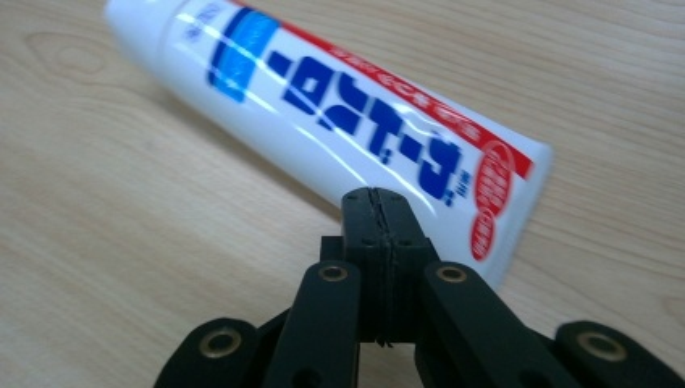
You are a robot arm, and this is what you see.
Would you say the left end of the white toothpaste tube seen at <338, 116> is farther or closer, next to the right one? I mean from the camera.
farther
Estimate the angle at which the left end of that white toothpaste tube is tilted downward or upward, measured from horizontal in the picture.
26° up
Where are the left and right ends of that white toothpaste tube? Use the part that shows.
<108, 3> and <540, 216>
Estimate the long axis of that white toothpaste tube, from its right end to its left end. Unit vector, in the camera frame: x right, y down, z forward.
[-0.89, -0.46, 0.08]
